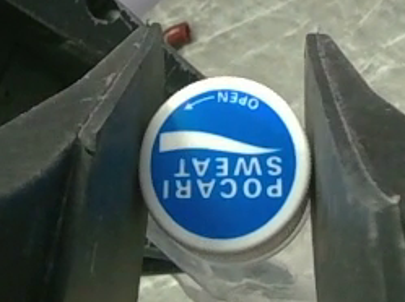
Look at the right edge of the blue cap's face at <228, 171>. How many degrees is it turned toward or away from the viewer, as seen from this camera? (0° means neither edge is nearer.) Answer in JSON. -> {"direction": "toward", "degrees": 6}
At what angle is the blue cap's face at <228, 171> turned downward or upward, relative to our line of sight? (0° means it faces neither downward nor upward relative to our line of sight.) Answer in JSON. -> {"direction": "up", "degrees": 5}
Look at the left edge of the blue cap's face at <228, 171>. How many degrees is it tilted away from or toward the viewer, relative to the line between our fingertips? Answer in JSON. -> {"direction": "away", "degrees": 3}
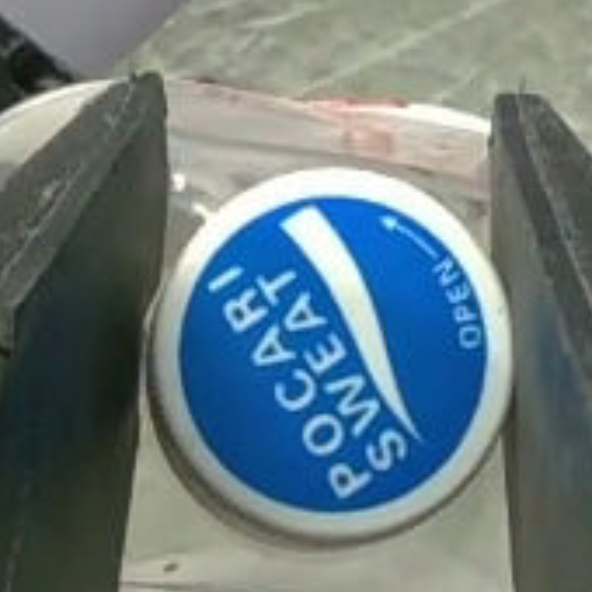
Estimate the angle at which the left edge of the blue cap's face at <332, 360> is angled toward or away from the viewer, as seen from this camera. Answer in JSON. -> {"direction": "none", "degrees": 0}
